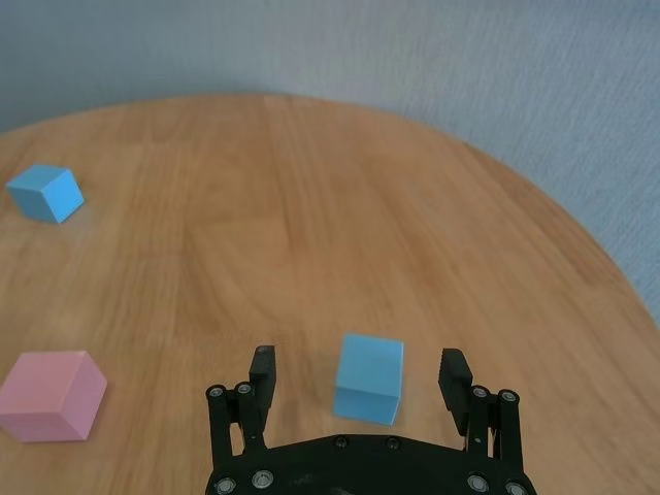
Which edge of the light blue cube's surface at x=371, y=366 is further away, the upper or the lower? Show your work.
Normal (right, down, forward): (0.02, -0.72, -0.69)
Result: upper

